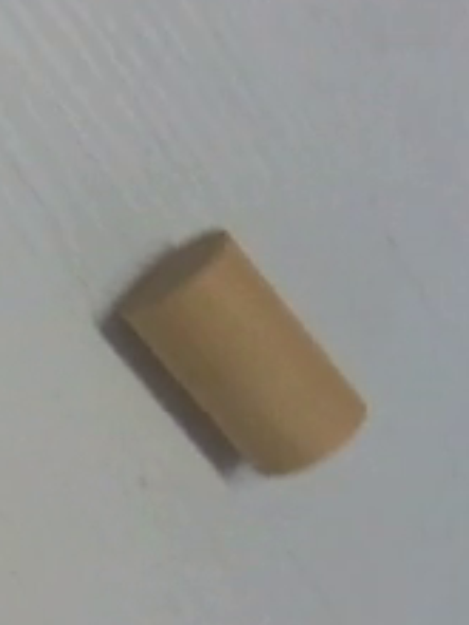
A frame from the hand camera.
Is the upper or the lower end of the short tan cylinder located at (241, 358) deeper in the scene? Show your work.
Ends: upper (160, 261); lower (324, 457)
Axis, lower to upper (right, down, forward): (-0.58, -0.74, -0.33)
Result: lower
